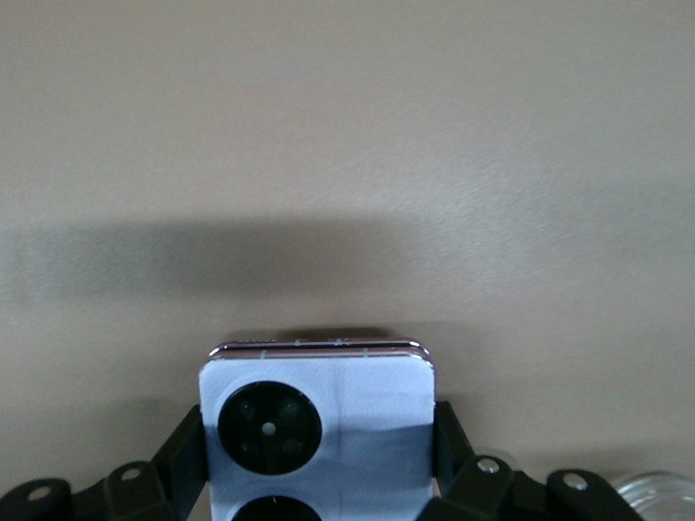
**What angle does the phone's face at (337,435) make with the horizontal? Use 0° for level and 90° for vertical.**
8°.

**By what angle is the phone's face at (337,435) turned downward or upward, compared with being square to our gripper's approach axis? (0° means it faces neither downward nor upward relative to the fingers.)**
Down by 2°.

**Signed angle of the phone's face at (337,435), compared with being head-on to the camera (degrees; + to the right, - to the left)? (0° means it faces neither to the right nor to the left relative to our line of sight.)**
2

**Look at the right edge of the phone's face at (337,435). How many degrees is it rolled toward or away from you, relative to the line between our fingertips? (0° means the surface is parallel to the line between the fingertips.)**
Away by 3°.

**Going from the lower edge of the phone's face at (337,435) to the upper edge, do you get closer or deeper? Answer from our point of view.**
Closer.

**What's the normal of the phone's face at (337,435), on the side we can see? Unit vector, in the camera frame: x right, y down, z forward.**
(0.05, 0.15, -0.99)

